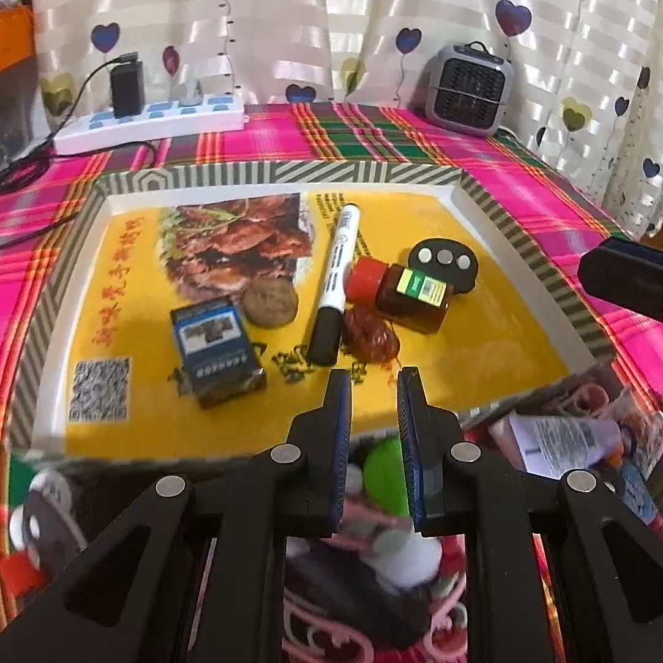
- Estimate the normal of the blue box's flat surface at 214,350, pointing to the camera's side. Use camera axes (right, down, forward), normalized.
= (0.08, -0.60, -0.80)
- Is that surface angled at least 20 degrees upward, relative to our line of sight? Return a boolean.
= true
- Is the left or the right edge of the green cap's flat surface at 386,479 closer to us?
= the left edge
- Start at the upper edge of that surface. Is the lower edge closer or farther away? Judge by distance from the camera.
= closer
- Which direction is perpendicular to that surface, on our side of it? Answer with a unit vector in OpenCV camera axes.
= (0.08, -0.58, -0.81)
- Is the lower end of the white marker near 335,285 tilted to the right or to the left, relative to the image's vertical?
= to the left
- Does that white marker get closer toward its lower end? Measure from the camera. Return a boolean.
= true
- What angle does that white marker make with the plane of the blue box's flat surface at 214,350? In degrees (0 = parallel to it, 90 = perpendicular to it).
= 1 degree
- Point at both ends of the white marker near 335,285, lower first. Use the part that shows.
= 321,366 and 350,203
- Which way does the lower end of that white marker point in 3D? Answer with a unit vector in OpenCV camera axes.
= (-0.12, 0.77, -0.62)
